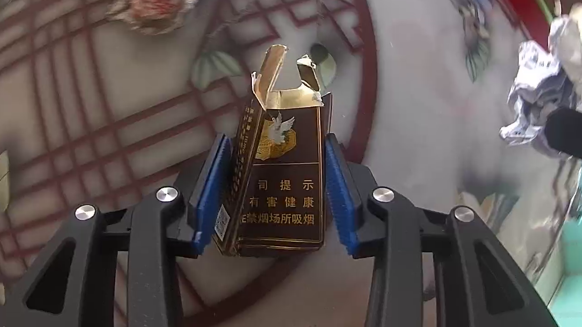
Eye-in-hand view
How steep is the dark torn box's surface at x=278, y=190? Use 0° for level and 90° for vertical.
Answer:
19°.
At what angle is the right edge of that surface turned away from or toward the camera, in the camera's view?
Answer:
5° toward.
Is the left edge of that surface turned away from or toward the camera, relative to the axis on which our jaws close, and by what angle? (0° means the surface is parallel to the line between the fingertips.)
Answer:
6° away.
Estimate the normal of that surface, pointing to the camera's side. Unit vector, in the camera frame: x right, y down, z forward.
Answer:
[-0.04, 0.02, -1.00]
